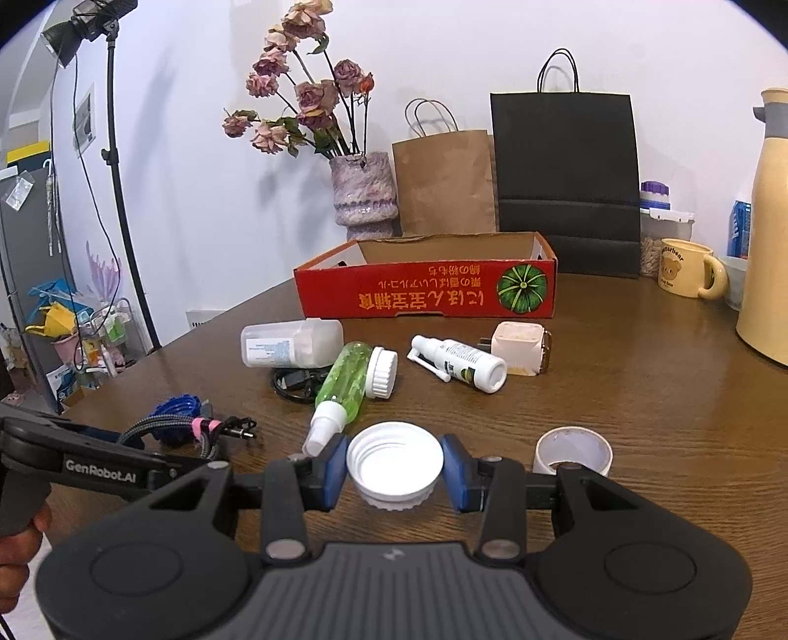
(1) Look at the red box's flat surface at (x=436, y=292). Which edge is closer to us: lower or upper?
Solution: upper
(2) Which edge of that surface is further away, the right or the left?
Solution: left
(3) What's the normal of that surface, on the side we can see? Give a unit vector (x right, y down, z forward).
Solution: x=-0.26, y=0.43, z=-0.87
